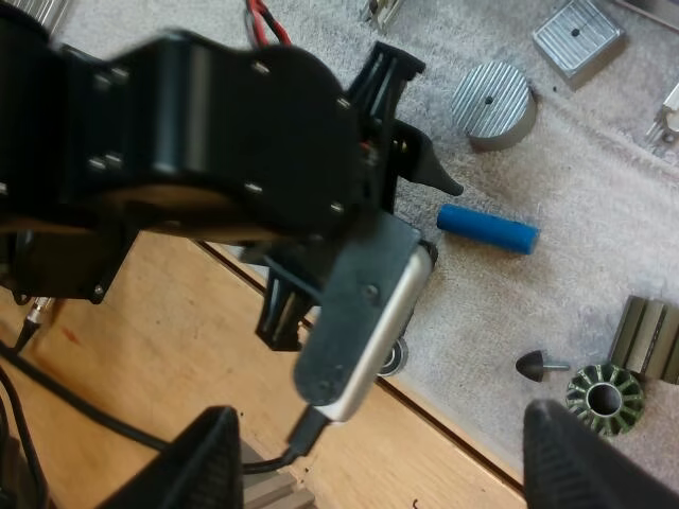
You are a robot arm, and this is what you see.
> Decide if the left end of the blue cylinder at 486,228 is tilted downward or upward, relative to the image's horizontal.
up
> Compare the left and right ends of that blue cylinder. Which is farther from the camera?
left
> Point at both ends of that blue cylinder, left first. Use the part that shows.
438,215 and 536,242
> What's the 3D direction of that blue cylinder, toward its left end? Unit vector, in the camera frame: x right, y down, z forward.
x=-0.85, y=-0.28, z=0.45
